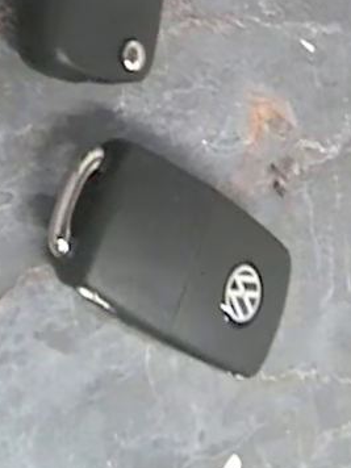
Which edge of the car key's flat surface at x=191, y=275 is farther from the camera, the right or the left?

Right.

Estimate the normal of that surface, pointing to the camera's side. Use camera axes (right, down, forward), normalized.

(0.66, 0.17, -0.73)

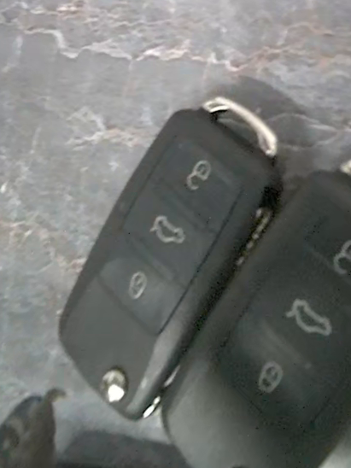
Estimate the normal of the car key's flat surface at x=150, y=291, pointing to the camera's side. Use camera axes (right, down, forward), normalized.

(-0.49, 0.04, -0.87)

